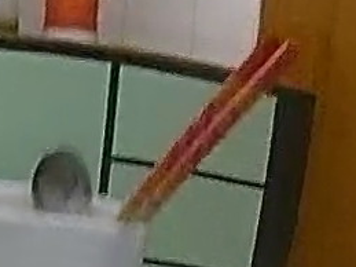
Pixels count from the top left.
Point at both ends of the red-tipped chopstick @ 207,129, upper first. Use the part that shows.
289,41 and 126,221

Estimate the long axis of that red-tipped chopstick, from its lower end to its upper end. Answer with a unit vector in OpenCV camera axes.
[0.64, -0.76, -0.13]

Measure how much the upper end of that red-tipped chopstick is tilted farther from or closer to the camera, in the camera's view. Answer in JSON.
{"direction": "closer", "degrees": 6}

